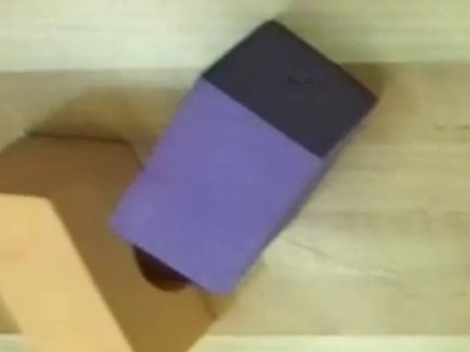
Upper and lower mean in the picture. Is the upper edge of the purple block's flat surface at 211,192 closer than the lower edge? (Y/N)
Y
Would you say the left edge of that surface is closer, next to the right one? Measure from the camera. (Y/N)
N
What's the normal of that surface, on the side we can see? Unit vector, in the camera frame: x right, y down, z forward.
x=-0.49, y=0.54, z=-0.69
